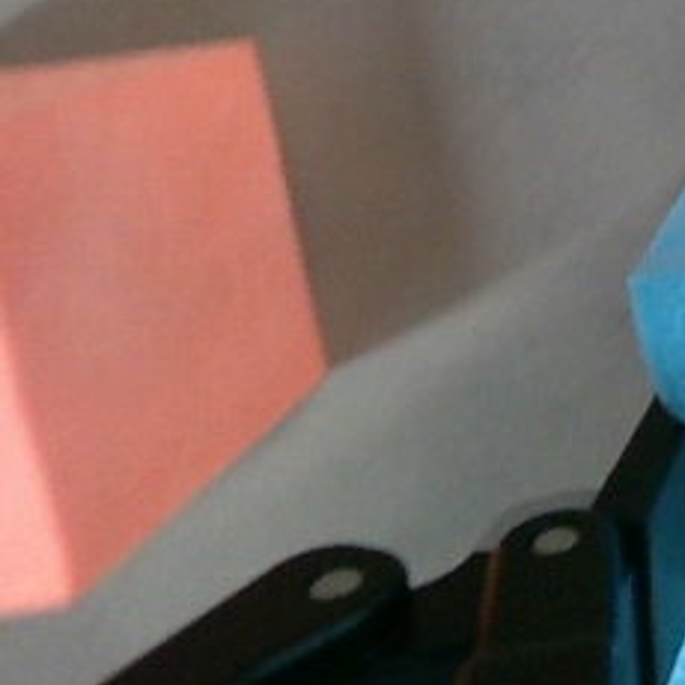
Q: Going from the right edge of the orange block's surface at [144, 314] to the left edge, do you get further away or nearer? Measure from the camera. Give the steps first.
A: Normal (right, down, forward): [0.86, -0.03, -0.51]
Result: Nearer
